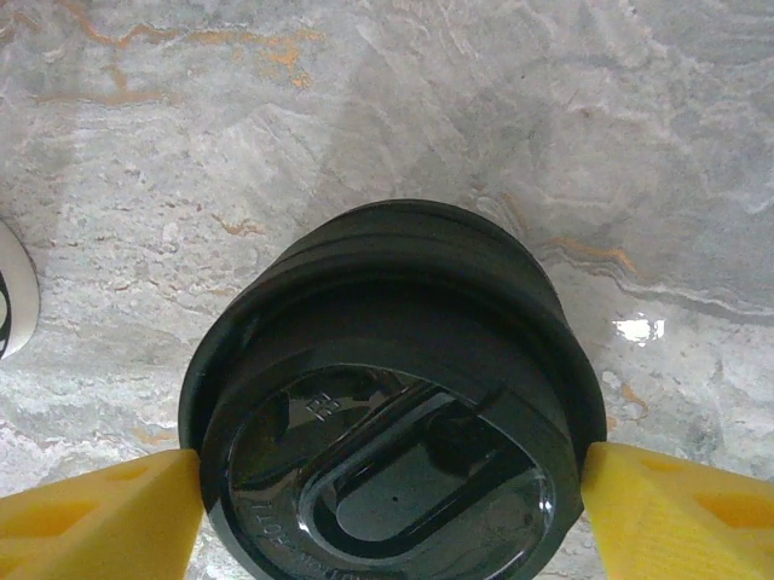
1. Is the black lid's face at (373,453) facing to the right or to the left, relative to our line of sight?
Left.
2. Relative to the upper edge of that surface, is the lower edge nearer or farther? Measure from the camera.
Farther.
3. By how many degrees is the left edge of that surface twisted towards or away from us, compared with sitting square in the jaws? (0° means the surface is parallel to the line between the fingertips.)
Away by 7°.
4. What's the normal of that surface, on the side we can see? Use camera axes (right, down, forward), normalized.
x=-0.13, y=0.31, z=-0.94
